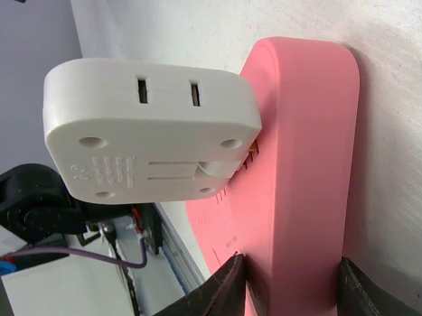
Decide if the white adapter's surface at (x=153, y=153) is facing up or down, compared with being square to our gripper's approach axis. down
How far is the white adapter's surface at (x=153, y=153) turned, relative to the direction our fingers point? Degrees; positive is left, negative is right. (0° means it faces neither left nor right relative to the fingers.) -14
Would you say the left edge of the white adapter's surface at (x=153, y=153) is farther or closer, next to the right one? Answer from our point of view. closer
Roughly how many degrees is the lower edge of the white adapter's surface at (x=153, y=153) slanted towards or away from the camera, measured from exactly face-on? 62° away from the camera
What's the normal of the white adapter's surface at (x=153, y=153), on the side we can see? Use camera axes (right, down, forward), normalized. [0.14, 0.89, -0.44]
